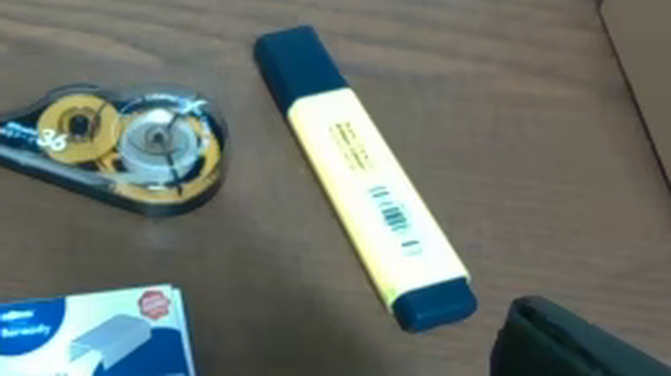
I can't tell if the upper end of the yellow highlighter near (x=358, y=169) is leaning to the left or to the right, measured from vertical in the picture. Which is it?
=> left
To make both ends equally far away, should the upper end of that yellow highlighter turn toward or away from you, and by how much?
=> turn it 31 degrees toward me
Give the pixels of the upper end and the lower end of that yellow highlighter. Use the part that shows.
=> (x=280, y=26) and (x=444, y=326)
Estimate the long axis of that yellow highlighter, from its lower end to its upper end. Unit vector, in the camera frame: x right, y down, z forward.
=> x=-0.38, y=-0.78, z=0.50
